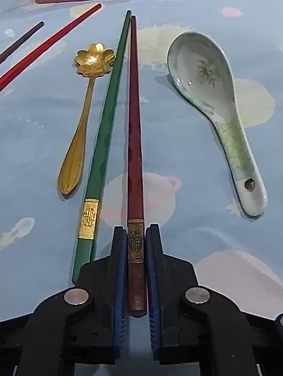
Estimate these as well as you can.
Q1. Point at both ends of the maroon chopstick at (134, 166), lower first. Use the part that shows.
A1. (137, 317) and (132, 16)

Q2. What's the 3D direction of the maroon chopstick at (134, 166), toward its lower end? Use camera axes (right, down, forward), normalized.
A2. (0.03, 0.81, -0.58)

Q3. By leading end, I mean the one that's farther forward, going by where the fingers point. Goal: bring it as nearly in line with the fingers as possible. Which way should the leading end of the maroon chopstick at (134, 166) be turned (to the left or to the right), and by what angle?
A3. Turn it right by 1°.

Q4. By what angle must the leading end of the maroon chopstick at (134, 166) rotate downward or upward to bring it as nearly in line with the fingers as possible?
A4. Turn it down by 35°.

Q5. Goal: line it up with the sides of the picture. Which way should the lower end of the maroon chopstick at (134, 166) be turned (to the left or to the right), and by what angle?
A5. Turn it left by 1°.

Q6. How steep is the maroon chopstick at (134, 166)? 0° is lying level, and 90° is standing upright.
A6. 2°.

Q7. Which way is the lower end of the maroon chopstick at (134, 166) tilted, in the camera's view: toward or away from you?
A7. Toward.

